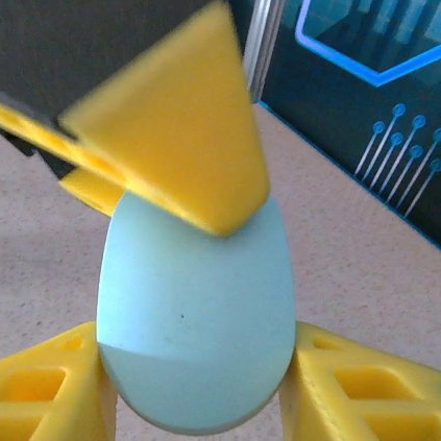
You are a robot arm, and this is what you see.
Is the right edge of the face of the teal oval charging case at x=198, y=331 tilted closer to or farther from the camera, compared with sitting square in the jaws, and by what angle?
0 deg
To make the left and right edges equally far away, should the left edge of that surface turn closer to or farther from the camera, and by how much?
0 deg
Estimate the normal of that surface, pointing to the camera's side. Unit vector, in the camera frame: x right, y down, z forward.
[0.06, -0.36, -0.93]
